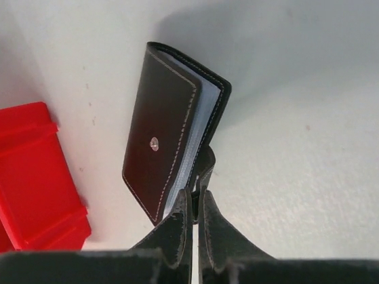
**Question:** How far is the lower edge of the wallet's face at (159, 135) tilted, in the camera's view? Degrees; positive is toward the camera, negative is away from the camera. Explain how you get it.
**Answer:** Normal (right, down, forward): (-0.76, 0.10, -0.64)
Result: -9

